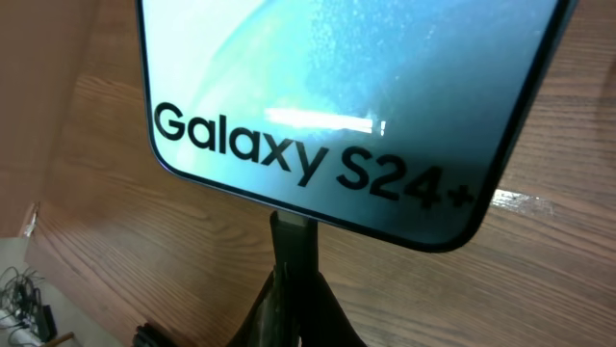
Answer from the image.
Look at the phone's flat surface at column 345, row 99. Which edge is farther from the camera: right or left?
The left edge.

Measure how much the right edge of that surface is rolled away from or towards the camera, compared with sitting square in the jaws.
Towards the camera by 21°.

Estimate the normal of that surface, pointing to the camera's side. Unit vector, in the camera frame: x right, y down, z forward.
[-0.35, 0.32, -0.88]

